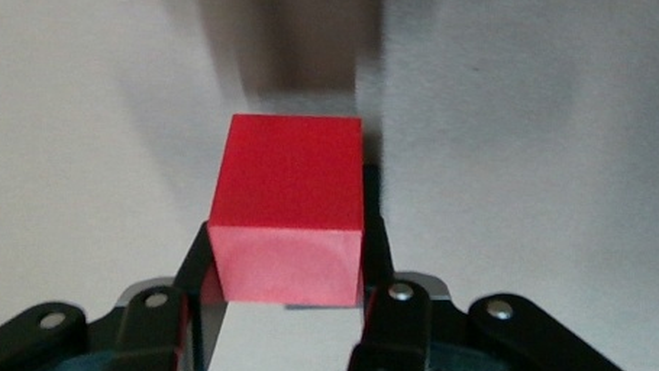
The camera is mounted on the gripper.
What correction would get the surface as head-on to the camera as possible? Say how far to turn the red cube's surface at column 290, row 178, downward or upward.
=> turn it 38° down
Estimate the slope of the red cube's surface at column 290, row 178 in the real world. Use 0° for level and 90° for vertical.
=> 90°
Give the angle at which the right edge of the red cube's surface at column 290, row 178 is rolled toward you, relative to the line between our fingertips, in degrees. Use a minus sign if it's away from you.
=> -1
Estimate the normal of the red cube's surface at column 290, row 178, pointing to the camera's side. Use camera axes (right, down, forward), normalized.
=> x=0.01, y=-0.61, z=-0.80
